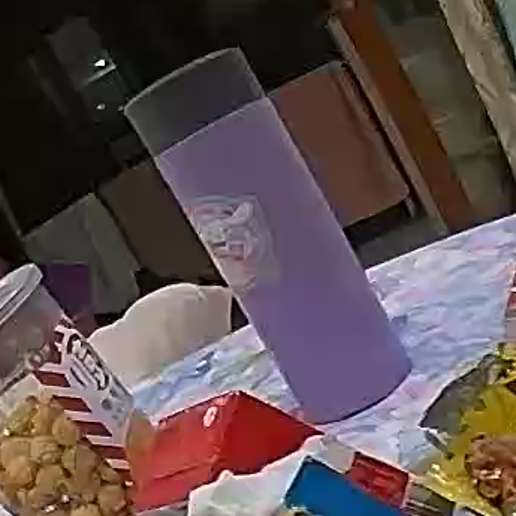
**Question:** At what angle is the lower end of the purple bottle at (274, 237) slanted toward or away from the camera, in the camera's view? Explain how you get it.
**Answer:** Ends: lower (362, 410); upper (183, 68)
Axis, upper to lower (right, down, forward): (0.46, 0.88, 0.12)
Result: 7 degrees away from the camera

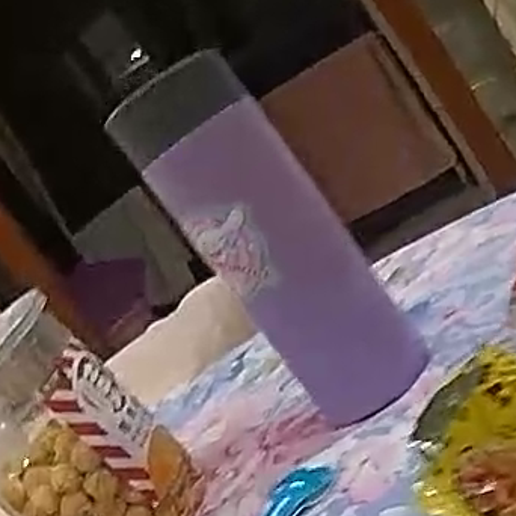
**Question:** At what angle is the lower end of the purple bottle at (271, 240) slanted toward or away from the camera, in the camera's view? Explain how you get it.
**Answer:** Ends: lower (391, 403); upper (150, 82)
Axis, upper to lower (right, down, forward): (0.59, 0.80, 0.11)
Result: 6 degrees away from the camera

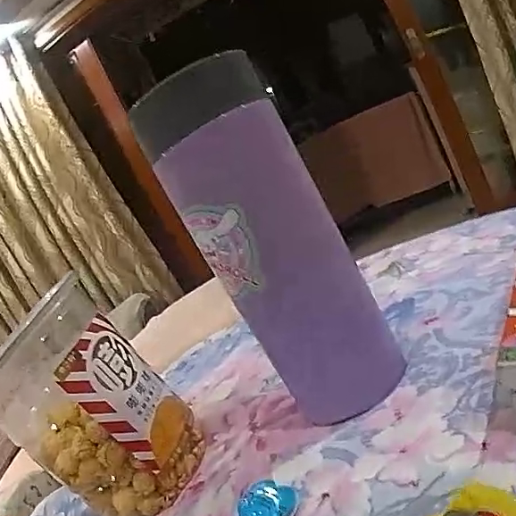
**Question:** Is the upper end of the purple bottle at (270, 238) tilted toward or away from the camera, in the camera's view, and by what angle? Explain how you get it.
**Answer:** Ends: upper (177, 72); lower (370, 408)
Axis, lower to upper (right, down, forward): (-0.52, -0.85, -0.10)
Result: 6 degrees toward the camera

